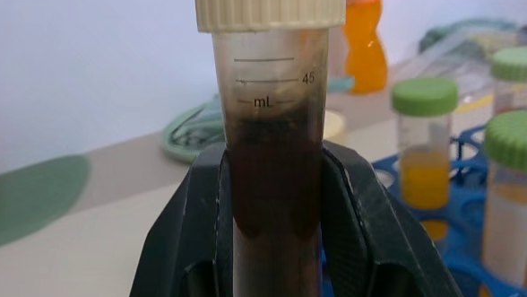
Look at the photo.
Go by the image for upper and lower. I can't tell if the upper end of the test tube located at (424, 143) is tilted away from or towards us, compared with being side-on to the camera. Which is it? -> towards
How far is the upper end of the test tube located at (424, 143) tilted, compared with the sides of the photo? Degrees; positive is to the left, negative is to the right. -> 1
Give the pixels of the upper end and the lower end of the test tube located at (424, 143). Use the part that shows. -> (423, 77) and (425, 209)
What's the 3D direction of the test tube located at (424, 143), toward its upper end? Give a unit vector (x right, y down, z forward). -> [-0.19, -0.87, -0.45]
